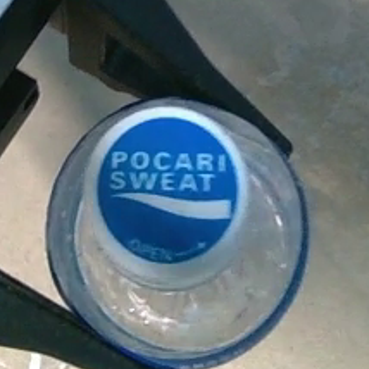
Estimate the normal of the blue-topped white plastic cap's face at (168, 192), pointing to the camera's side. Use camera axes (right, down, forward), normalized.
[0.01, -0.14, -0.99]
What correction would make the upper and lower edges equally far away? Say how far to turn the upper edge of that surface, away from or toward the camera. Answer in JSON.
{"turn": "toward", "degrees": 7}
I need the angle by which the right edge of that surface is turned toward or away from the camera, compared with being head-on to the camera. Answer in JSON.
{"direction": "toward", "degrees": 1}
